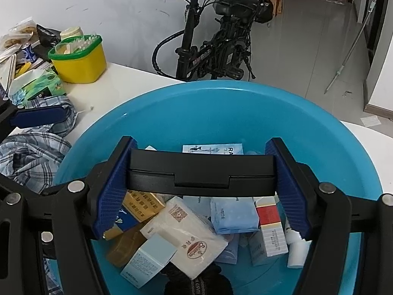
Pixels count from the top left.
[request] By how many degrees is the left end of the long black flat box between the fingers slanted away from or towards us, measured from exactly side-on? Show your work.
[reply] Ends: left <127, 168>; right <277, 177>
Axis, right to left (right, down, forward): (-1.00, -0.05, 0.08)
Result: 3° away from us
